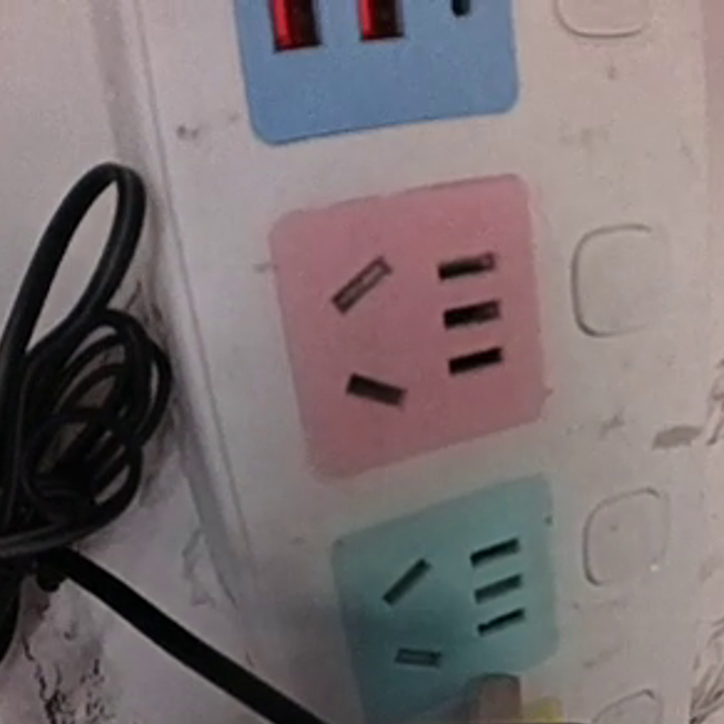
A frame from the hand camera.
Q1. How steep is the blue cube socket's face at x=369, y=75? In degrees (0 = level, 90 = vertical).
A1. 0°

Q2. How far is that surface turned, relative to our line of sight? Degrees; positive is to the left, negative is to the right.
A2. -22

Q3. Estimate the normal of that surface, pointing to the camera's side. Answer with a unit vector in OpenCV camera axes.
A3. (0.37, 0.23, -0.90)

